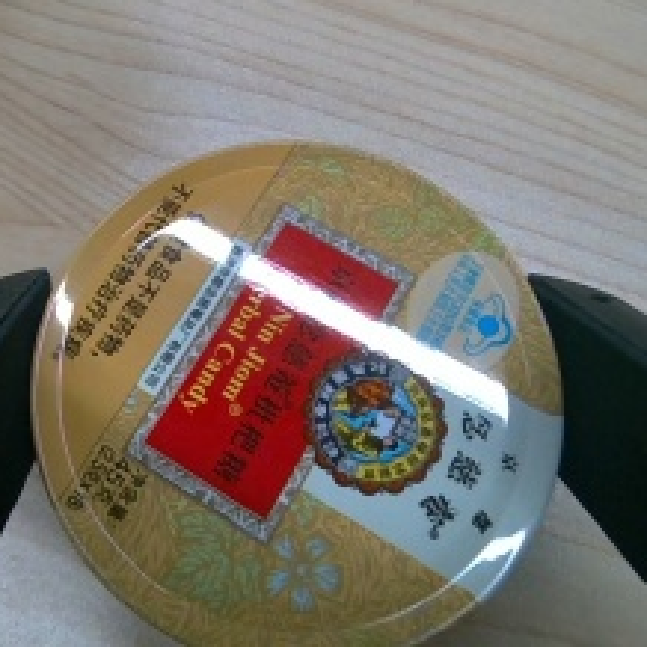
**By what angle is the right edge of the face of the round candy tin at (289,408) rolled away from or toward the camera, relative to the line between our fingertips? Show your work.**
Normal (right, down, forward): [0.14, -0.20, -0.97]
Line between the fingertips: [0.99, 0.00, 0.15]
Result: 0°

